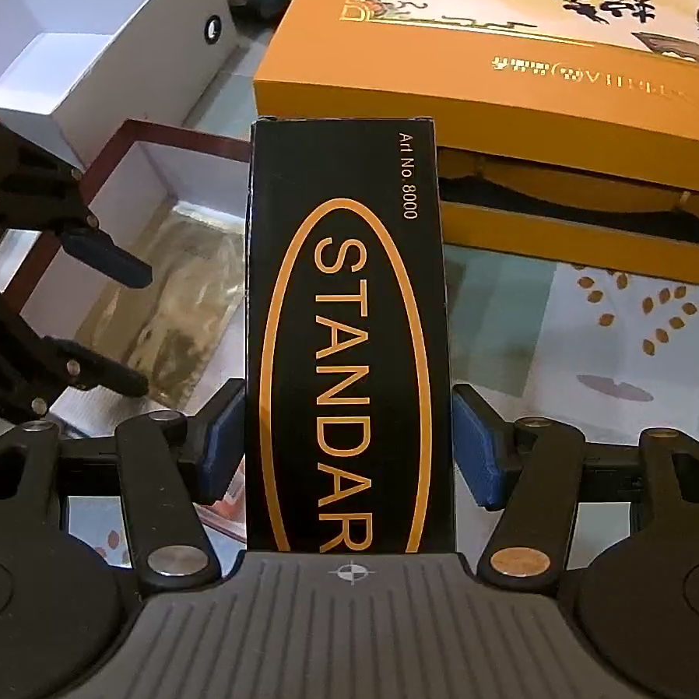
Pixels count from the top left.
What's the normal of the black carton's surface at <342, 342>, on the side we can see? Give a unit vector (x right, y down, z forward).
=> [-0.02, -0.16, -0.99]
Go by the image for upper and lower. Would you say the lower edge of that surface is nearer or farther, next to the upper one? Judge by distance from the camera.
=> nearer
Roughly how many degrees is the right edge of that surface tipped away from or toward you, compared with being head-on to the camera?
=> 2 degrees toward
